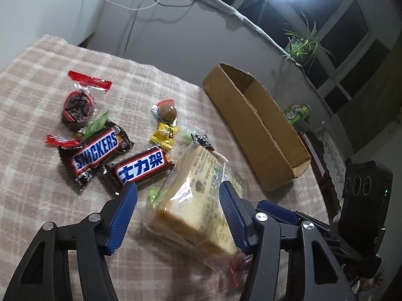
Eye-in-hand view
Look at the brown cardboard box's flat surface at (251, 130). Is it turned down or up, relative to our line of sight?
Down
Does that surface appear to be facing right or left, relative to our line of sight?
Left
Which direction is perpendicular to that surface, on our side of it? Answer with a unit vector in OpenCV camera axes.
x=-0.78, y=0.21, z=-0.59
